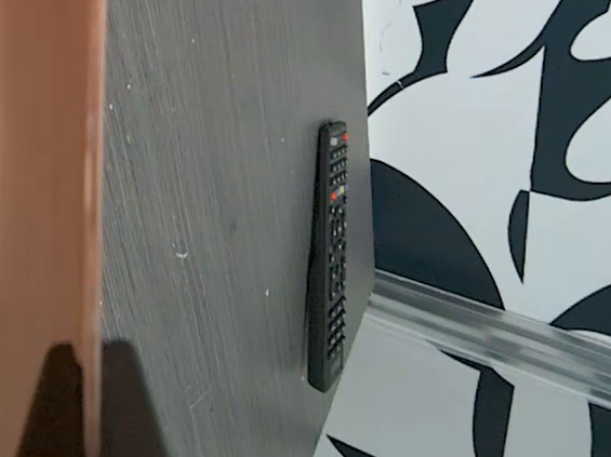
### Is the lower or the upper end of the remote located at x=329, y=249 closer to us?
Upper

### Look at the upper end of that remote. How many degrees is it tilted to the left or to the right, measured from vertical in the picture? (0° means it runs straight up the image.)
2° right

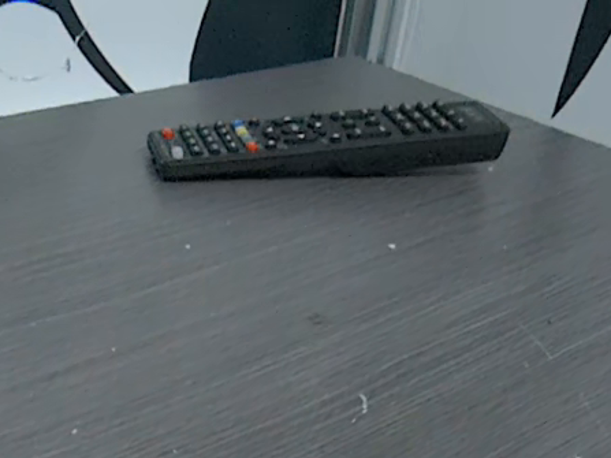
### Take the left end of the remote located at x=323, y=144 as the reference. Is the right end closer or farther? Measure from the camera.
Farther

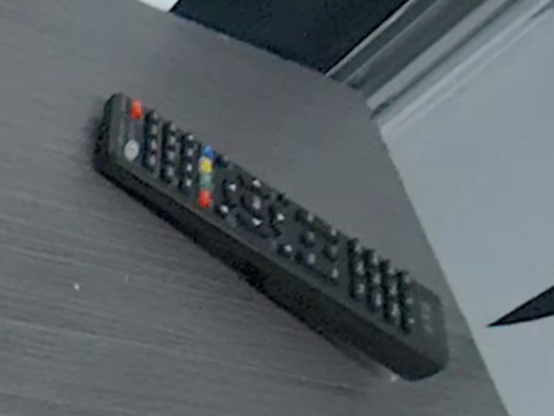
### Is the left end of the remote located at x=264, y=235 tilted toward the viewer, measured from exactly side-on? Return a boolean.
True

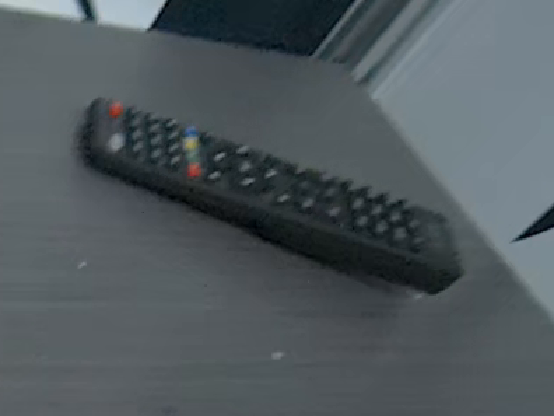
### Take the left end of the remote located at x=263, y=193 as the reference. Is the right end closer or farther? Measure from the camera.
Farther

